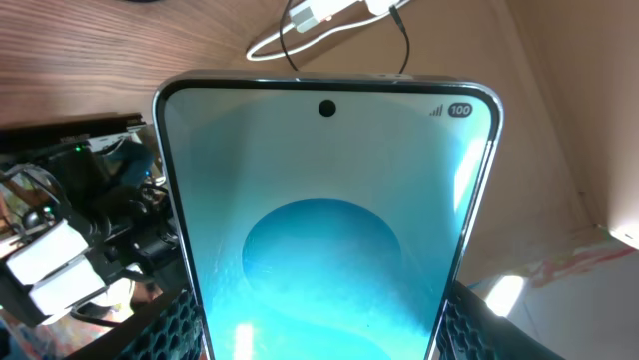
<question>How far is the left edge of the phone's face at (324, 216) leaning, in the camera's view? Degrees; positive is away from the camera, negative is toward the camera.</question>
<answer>1</answer>
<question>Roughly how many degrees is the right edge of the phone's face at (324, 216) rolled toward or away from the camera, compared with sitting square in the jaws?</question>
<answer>1° toward.</answer>
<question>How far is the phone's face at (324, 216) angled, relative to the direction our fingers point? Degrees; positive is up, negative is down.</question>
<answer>0</answer>
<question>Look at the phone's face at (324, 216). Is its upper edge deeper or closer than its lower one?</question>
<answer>Closer.</answer>
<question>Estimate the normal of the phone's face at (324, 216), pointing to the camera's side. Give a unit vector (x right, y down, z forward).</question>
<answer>x=-0.02, y=0.44, z=-0.90</answer>
